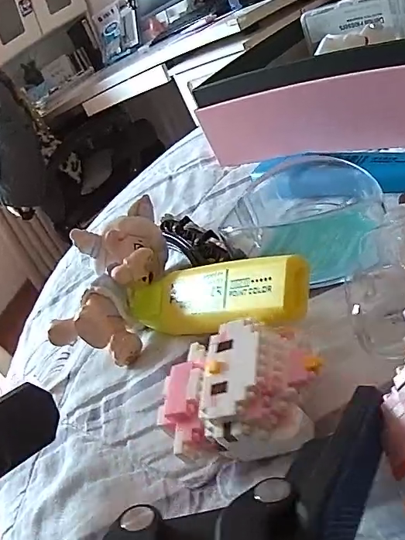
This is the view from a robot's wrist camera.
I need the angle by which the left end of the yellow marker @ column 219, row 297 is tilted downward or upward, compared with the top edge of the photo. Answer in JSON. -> {"direction": "down", "degrees": 11}
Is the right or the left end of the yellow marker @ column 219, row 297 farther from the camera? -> left
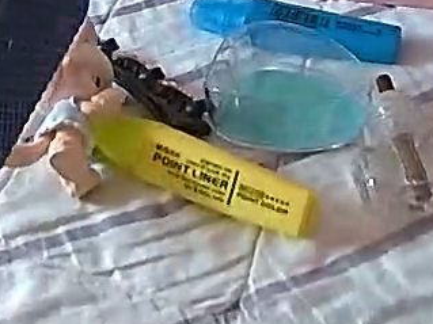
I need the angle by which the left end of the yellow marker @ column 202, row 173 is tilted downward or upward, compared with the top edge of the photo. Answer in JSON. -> {"direction": "up", "degrees": 23}
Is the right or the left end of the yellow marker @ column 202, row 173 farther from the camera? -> left
